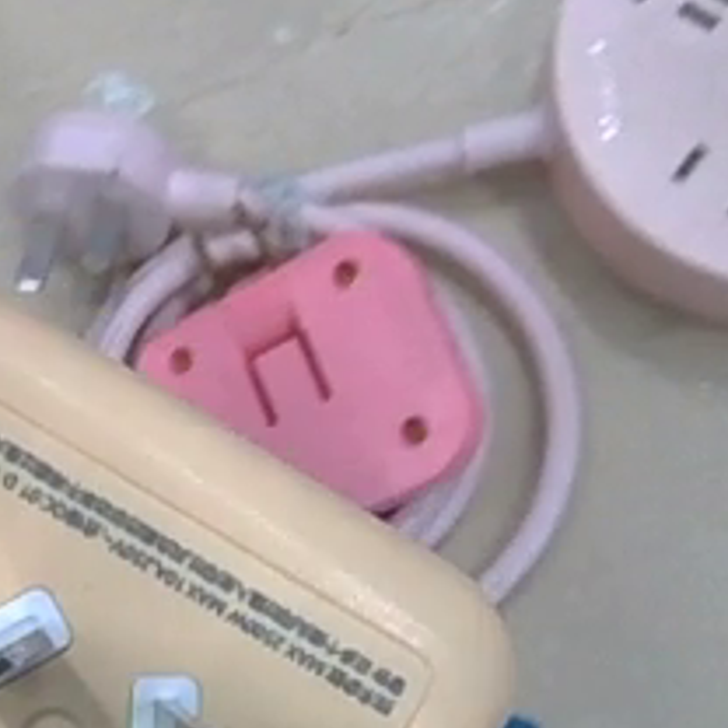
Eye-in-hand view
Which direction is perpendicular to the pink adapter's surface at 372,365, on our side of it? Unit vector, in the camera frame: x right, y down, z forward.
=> [-0.30, -0.14, -0.95]
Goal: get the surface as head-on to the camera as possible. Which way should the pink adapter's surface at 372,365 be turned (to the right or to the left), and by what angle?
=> turn it to the right by 17°
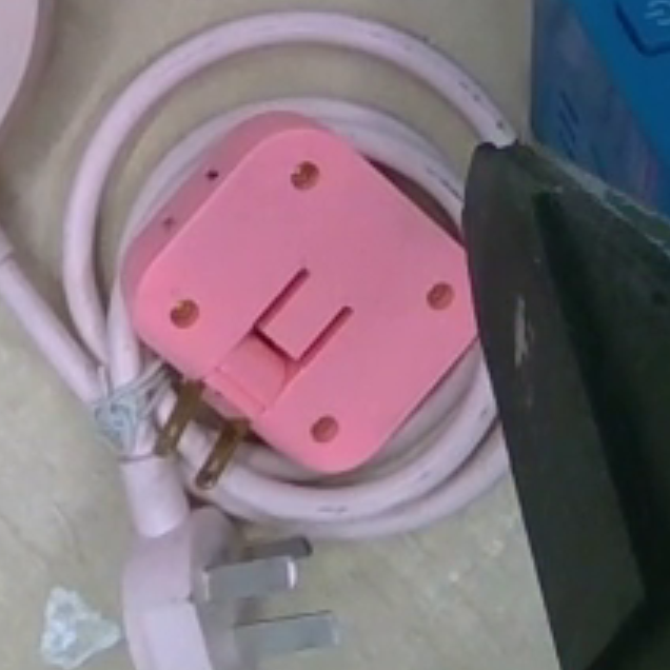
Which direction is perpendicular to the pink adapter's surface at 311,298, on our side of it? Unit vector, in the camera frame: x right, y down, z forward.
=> [0.29, 0.37, -0.88]
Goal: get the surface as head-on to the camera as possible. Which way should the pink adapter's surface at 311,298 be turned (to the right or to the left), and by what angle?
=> turn it to the left by 17°
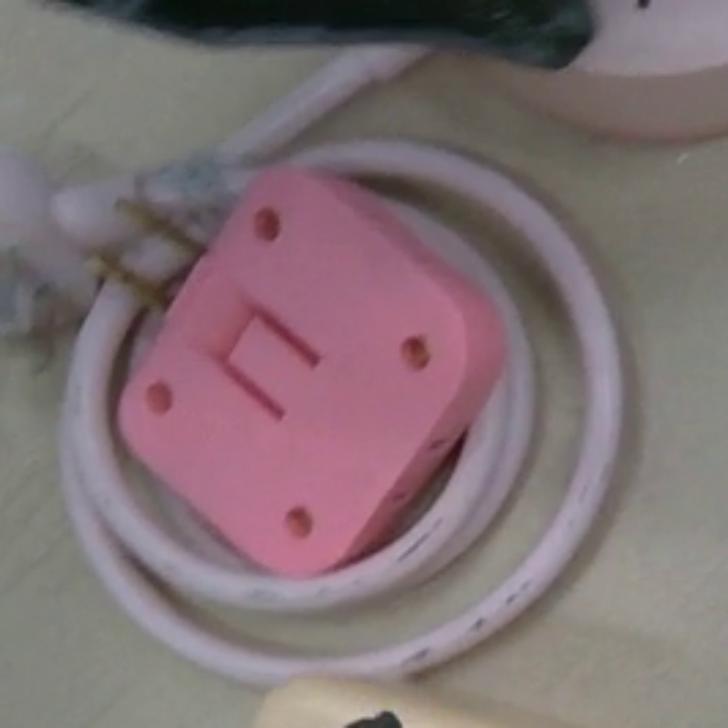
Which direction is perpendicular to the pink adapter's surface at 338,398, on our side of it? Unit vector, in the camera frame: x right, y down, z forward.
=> [-0.51, -0.01, -0.86]
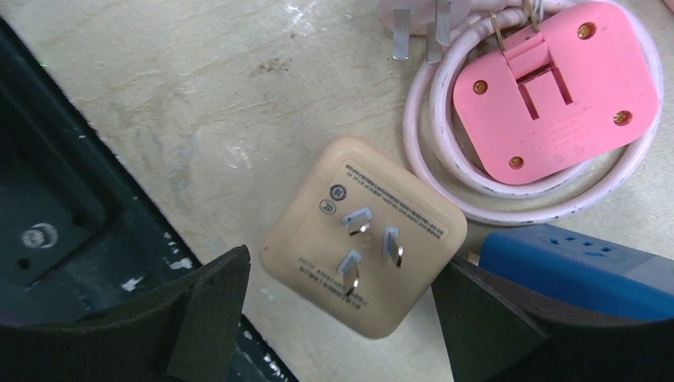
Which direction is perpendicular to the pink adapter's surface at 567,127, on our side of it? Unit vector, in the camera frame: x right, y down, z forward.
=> [-0.32, 0.27, -0.91]
